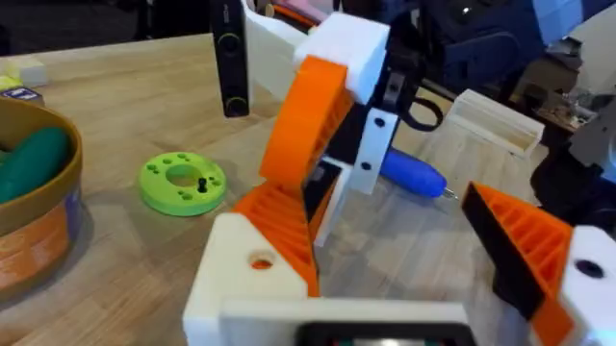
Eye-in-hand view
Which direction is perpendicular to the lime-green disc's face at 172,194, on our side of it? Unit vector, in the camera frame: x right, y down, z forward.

[0.27, -0.76, -0.59]

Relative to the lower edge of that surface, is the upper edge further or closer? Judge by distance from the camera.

Further.

